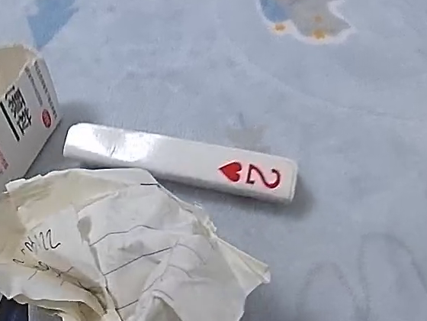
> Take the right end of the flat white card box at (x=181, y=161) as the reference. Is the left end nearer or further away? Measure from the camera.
Further away
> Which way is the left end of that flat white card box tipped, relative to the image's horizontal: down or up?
Up
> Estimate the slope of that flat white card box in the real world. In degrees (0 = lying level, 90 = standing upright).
0 degrees
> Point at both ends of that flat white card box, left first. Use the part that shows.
(x=65, y=137) and (x=296, y=187)
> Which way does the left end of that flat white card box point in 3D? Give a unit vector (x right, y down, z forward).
[-0.97, -0.20, 0.16]
